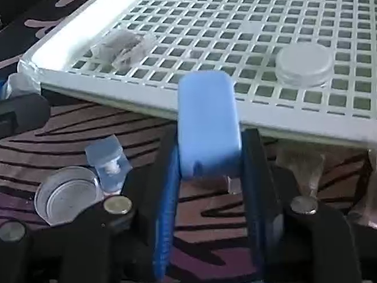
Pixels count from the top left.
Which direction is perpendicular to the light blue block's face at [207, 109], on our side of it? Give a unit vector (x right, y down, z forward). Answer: x=-0.12, y=-0.44, z=-0.89
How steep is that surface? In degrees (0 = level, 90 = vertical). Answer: 16°
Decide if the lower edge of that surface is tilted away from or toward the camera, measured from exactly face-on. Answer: Toward the camera
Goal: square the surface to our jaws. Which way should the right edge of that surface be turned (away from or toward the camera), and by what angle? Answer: Turn it 4° away from the camera
